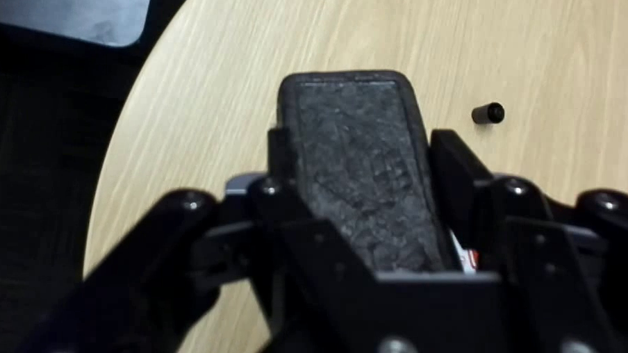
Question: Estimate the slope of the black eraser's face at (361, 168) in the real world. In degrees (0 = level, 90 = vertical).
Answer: 29 degrees

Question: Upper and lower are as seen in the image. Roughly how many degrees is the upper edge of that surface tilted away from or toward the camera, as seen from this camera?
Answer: 28 degrees away from the camera

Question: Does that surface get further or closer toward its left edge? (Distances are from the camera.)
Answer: closer

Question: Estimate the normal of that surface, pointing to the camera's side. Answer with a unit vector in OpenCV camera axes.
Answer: (0.11, -0.45, -0.89)

